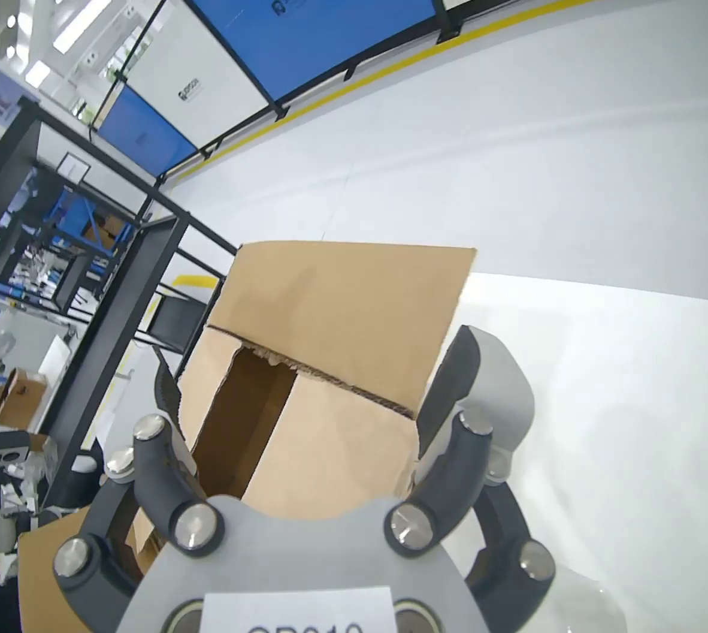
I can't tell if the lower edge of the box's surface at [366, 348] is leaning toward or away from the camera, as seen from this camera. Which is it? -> toward the camera
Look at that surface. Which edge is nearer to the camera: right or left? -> the right edge
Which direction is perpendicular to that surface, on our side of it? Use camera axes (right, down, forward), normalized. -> (-0.51, -0.36, -0.78)
